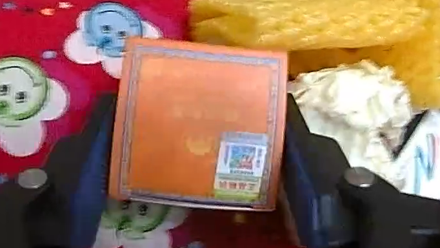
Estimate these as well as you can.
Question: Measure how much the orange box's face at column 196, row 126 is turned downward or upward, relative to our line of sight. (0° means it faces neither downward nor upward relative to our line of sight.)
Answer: downward by 1 deg

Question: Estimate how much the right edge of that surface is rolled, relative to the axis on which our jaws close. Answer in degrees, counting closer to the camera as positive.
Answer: -2

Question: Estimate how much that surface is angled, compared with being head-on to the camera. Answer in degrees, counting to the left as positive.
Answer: -2

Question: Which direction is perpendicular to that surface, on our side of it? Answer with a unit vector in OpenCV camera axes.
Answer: [0.10, 0.01, -1.00]

